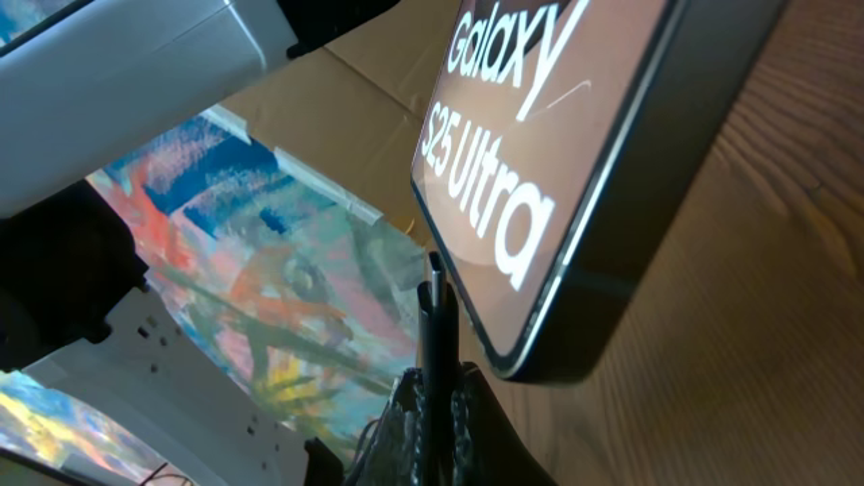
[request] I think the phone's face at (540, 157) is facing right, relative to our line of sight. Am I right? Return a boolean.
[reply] false
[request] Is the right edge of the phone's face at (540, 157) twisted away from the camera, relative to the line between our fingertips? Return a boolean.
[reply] false
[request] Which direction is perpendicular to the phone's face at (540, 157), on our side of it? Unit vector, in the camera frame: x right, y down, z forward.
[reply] (-0.94, -0.24, -0.26)
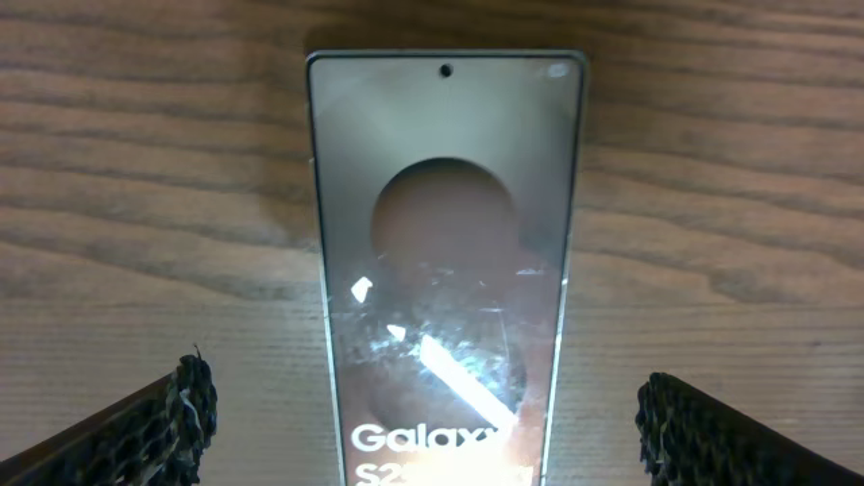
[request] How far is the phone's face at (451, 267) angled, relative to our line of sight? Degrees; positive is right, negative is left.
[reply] 4
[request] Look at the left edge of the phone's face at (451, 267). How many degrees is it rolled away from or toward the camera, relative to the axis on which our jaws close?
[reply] toward by 2°
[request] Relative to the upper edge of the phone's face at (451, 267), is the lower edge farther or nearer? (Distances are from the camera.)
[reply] farther
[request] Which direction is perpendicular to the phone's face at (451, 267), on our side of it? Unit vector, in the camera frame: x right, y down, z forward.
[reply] (0.02, 0.33, -0.94)
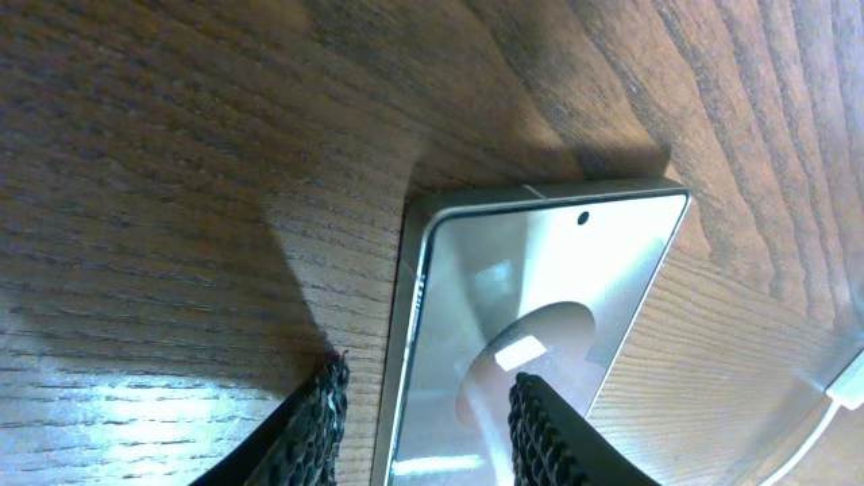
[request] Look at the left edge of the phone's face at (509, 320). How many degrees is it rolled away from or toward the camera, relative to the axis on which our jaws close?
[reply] toward by 26°
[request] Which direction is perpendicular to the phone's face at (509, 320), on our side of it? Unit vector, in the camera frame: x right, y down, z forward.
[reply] (0.43, 0.51, -0.74)
